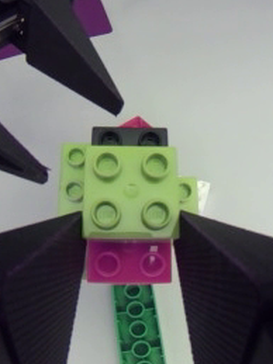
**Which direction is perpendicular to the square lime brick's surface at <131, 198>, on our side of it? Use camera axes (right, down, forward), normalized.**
(-0.02, -0.28, -0.96)

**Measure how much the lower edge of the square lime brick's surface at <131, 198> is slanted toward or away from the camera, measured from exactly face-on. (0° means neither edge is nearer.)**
toward the camera by 13°

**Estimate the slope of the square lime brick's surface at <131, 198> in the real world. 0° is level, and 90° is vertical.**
21°

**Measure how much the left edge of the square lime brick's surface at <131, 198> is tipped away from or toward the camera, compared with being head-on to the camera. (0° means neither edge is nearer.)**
away from the camera by 2°

